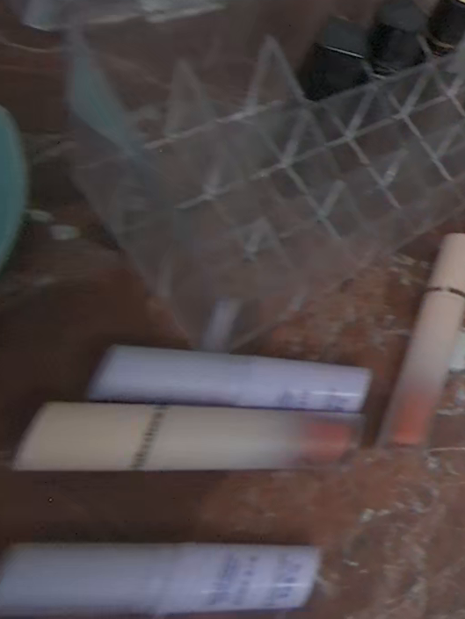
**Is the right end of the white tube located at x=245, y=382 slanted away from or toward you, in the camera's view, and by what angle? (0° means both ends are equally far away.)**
0 deg

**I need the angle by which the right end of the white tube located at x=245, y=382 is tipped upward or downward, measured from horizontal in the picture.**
Down by 4 deg

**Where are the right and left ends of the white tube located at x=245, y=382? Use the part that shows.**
x=368, y=390 and x=95, y=373

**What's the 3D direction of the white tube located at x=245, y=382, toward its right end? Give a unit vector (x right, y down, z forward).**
x=0.97, y=0.25, z=-0.03

